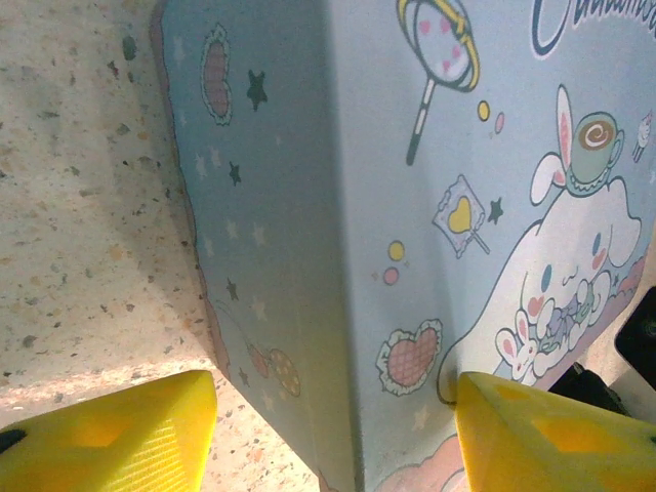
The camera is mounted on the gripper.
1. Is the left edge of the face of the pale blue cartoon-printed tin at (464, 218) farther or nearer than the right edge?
nearer
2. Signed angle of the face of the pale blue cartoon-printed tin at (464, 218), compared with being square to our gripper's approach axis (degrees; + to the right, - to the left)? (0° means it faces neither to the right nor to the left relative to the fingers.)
39
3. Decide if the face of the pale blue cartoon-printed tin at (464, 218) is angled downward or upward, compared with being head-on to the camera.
down
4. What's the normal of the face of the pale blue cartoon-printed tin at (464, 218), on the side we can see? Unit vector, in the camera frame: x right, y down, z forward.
(0.61, 0.22, -0.76)
